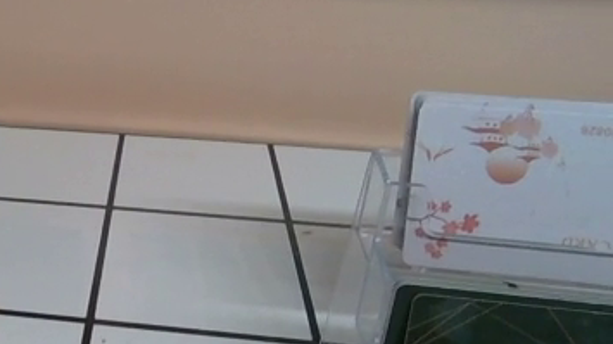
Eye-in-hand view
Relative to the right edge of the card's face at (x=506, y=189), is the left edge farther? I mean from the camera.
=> No
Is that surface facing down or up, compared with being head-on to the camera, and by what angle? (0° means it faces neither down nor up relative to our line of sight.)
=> Up by 1 degree
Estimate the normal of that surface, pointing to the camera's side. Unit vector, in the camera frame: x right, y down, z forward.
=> x=0.19, y=-0.04, z=-0.98
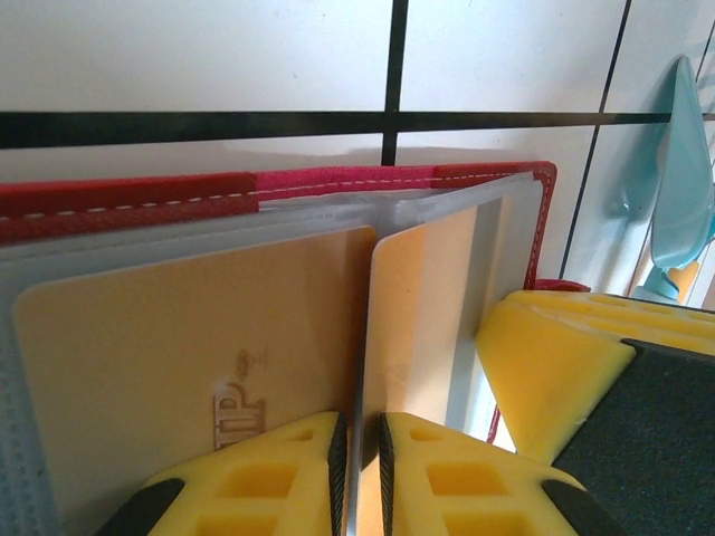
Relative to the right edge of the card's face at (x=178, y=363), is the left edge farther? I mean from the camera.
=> No
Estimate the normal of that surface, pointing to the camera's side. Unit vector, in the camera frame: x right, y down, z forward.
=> x=0.66, y=0.32, z=-0.68
